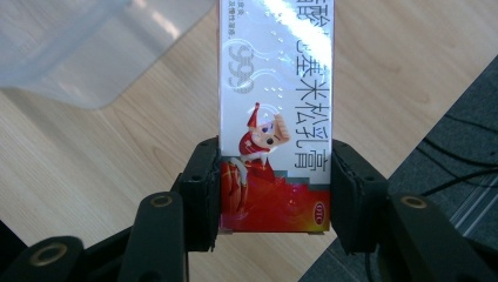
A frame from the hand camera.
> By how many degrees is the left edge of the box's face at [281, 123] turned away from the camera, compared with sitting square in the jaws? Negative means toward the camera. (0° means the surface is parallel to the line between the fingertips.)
2
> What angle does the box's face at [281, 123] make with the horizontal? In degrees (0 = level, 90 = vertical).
8°.
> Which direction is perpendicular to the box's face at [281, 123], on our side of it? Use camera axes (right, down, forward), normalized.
x=-0.03, y=0.02, z=-1.00
